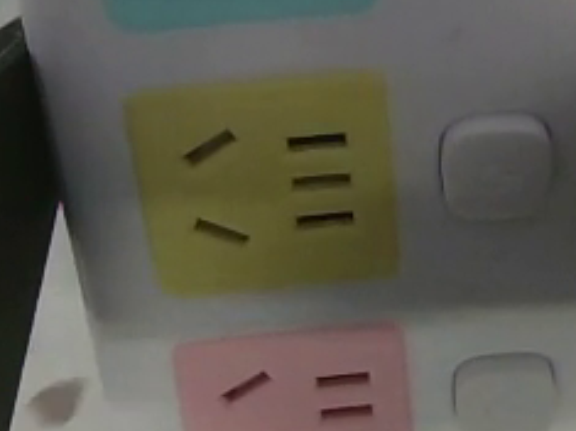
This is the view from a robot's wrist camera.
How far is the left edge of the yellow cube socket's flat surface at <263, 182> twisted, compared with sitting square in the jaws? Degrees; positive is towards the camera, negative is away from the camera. 3
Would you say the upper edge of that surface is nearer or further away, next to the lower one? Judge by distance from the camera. nearer
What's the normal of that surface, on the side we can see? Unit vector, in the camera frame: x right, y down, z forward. x=-0.02, y=0.60, z=-0.80
